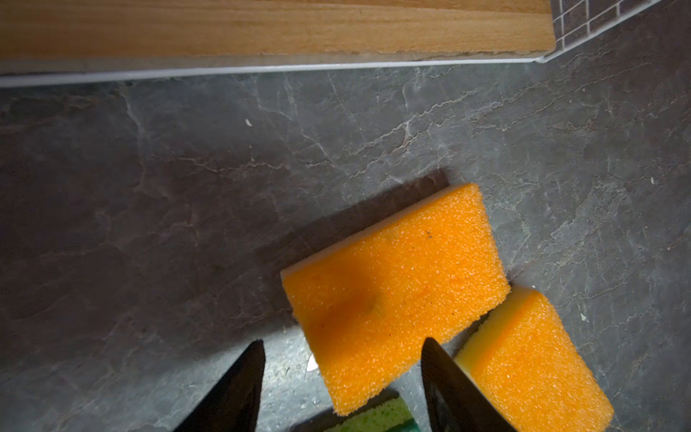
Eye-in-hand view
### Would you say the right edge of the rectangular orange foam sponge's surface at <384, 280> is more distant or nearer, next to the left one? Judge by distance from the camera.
more distant

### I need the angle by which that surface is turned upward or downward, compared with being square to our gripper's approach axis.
26° up

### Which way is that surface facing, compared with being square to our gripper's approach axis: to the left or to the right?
right

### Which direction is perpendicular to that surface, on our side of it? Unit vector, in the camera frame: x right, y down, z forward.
x=0.31, y=0.02, z=-0.95

